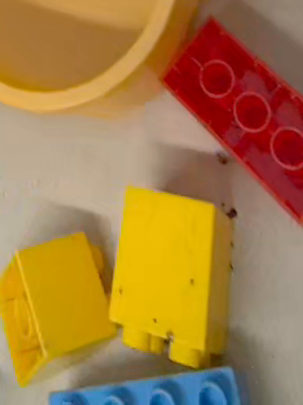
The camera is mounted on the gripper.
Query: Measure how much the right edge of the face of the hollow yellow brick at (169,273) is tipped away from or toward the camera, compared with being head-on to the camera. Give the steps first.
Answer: Normal (right, down, forward): (-0.28, -0.15, -0.95)
Result: 16 degrees toward
